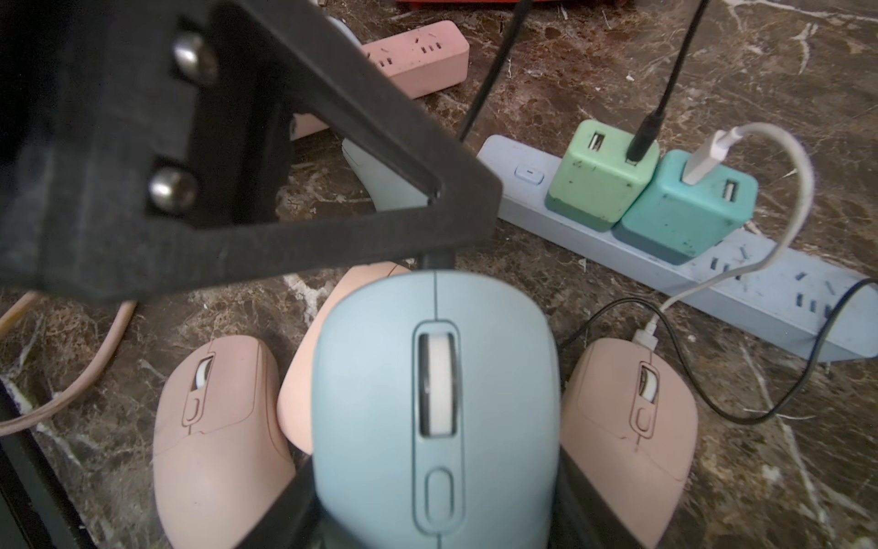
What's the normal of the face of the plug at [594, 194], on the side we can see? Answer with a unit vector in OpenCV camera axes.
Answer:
[-0.50, 0.81, -0.31]
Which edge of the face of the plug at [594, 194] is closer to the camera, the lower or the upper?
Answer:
upper
